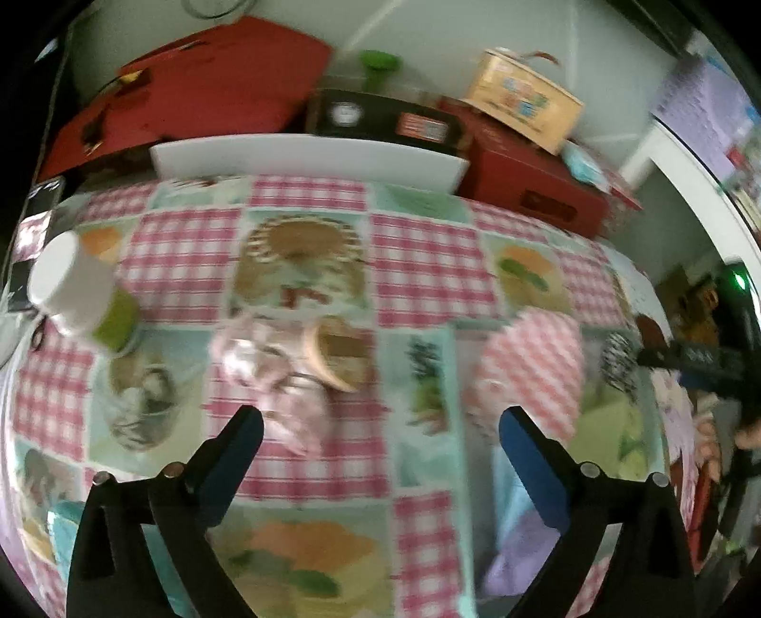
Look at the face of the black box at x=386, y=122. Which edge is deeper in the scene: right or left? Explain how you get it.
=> Normal (right, down, forward): x=0.28, y=0.65, z=-0.70
Result: right
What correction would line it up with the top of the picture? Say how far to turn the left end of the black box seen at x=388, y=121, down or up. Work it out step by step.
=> Ends: left x=307, y=110; right x=466, y=141
Result: turn it down by 11°
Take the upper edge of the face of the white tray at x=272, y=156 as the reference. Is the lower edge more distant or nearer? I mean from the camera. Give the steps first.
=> Normal (right, down, forward): x=0.10, y=0.75, z=-0.66
Result: more distant
